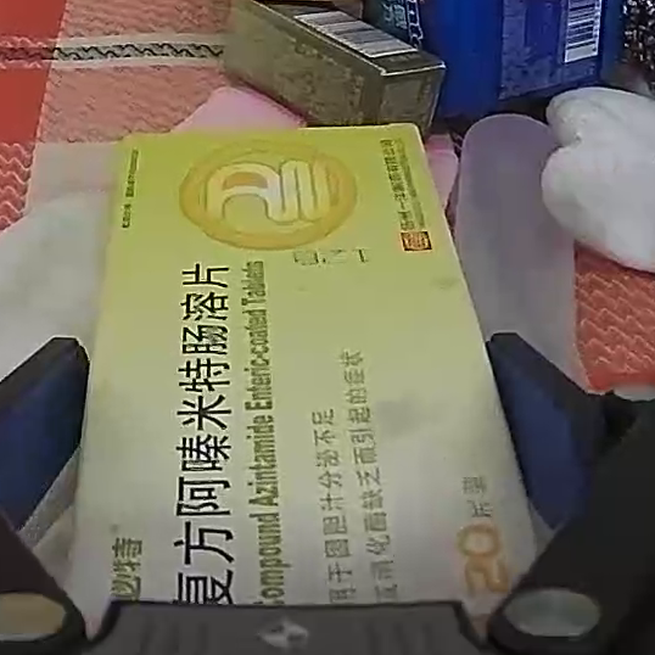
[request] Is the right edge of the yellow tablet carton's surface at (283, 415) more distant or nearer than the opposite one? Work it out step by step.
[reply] Normal (right, down, forward): x=0.17, y=-0.59, z=-0.79
Result: more distant
